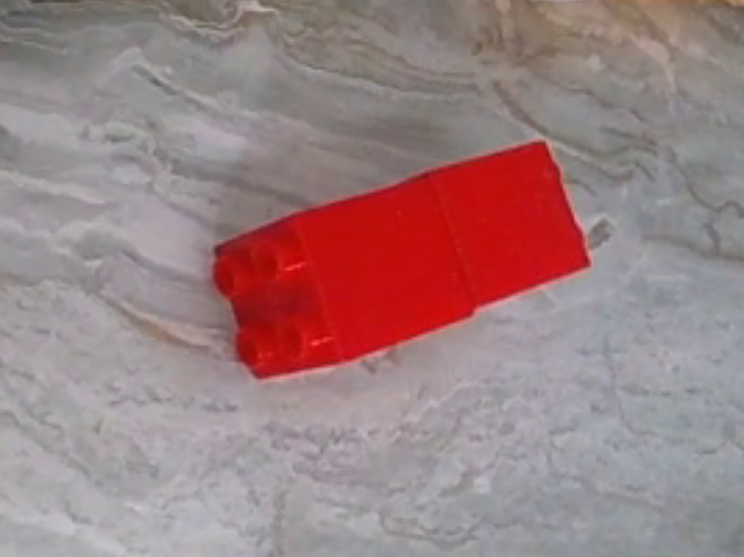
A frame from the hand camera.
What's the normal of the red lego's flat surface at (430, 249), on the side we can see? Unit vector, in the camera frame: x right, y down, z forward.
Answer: (0.62, -0.18, -0.76)
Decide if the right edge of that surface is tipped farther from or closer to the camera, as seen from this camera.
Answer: farther
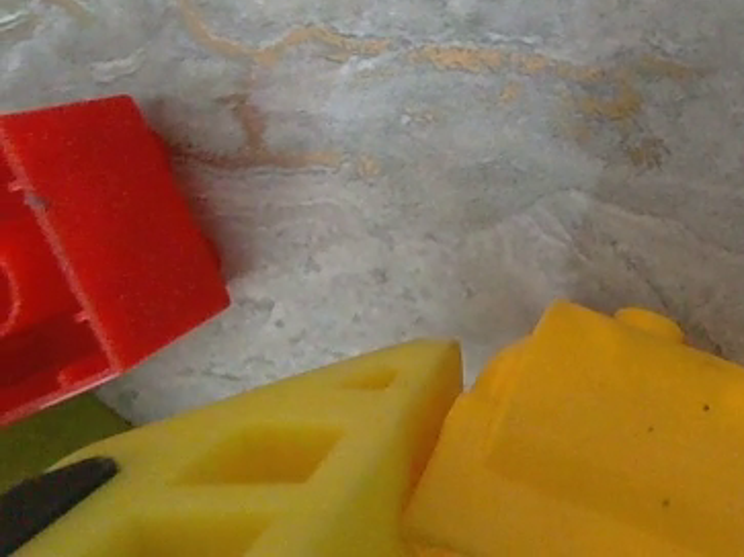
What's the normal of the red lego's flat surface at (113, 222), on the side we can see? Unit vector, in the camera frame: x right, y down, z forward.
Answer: (0.78, -0.31, -0.54)
